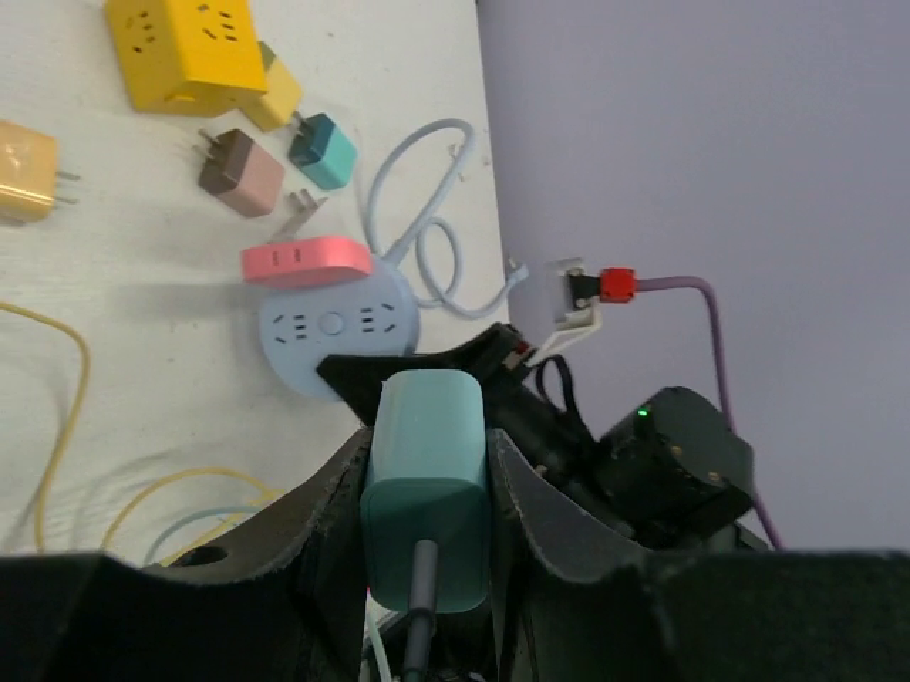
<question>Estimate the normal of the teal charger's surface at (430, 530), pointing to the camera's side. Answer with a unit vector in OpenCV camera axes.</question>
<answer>(0.00, 0.33, -0.94)</answer>
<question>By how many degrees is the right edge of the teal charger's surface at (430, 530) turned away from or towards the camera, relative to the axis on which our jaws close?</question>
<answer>0°</answer>
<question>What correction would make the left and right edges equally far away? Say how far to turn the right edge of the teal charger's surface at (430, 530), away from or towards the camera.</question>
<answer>Turn it 2° away from the camera</answer>
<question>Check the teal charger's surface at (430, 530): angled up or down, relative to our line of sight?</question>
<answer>Down</answer>
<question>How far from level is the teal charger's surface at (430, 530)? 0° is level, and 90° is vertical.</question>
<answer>61°</answer>
